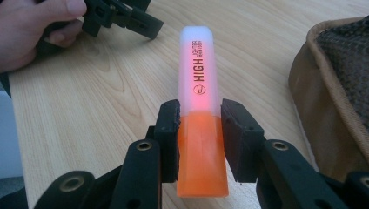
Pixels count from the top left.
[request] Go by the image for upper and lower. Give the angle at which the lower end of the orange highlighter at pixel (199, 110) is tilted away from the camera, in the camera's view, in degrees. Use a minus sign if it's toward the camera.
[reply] -27
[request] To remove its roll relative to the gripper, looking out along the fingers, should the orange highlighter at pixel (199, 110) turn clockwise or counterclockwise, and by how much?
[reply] Turn it 1 degree clockwise.
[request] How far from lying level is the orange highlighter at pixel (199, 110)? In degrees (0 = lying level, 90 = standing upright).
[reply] 13 degrees.
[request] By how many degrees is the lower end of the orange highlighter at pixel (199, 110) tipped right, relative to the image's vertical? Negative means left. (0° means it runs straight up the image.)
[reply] 3
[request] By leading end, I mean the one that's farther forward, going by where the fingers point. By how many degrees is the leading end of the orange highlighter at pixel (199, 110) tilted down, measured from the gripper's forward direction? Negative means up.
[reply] -48
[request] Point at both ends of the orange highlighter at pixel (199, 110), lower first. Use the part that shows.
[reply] (204, 196) and (195, 25)
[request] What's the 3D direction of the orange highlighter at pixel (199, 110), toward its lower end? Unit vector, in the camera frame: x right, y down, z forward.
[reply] [0.02, 0.91, -0.40]
